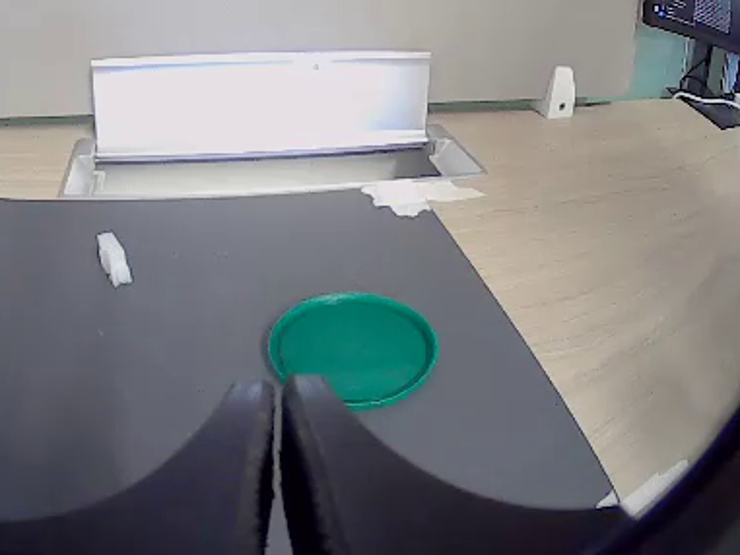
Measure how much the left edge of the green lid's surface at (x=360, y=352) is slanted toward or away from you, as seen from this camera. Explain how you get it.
Normal (right, down, forward): x=0.10, y=-0.75, z=-0.65
Result: Toward me by 8°.
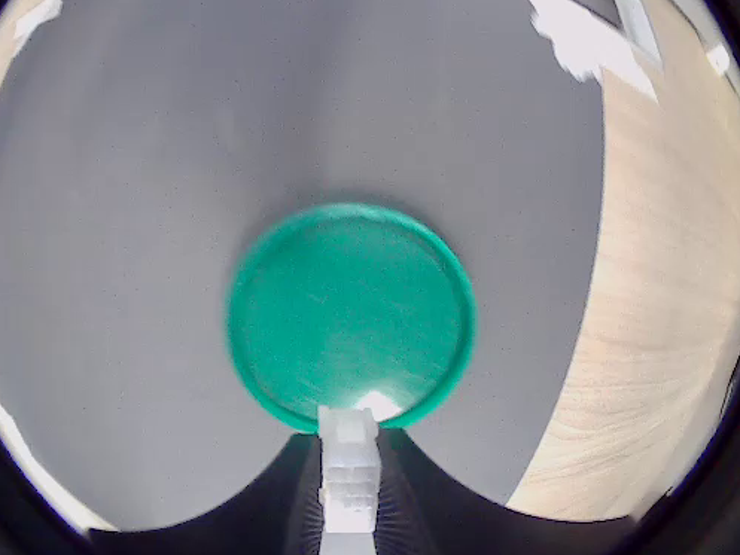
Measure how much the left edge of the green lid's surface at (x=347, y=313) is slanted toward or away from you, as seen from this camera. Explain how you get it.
Normal (right, down, forward): x=0.07, y=0.08, z=-0.99
Result: Toward me by 1°.
